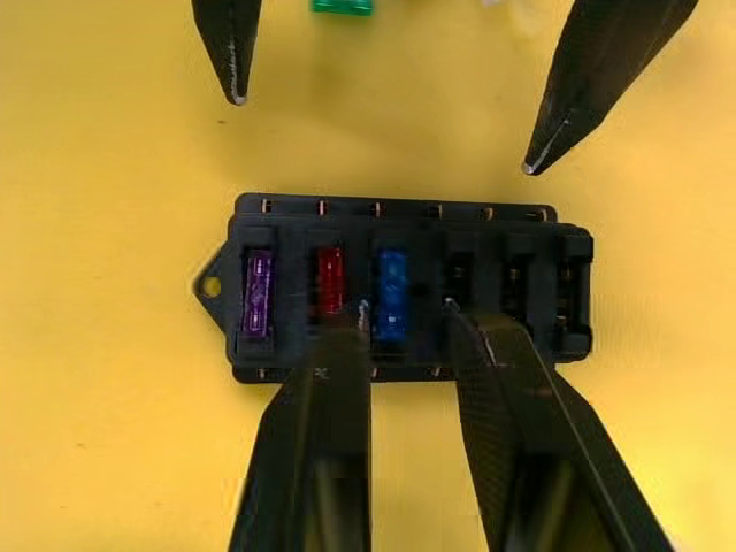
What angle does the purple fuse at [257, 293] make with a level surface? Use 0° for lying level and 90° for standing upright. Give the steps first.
Ends: upper [260, 249]; lower [254, 337]
Axis, lower to upper (right, down, forward): (0.07, -1.00, -0.02)
Up: (0.17, -0.02, -0.99)
Result: 3°
